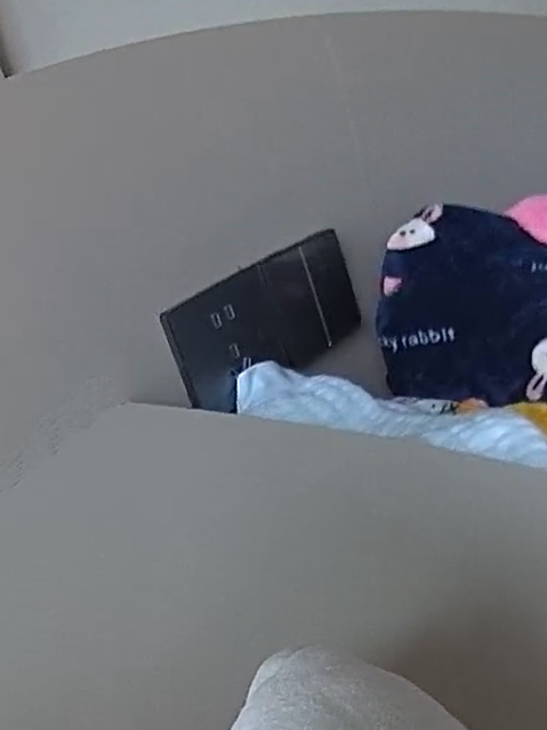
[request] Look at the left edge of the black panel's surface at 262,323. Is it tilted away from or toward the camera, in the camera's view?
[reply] toward
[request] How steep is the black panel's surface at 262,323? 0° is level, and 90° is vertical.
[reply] 87 degrees
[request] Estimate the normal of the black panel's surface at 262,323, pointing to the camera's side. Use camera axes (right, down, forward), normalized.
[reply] [0.68, 0.03, -0.73]
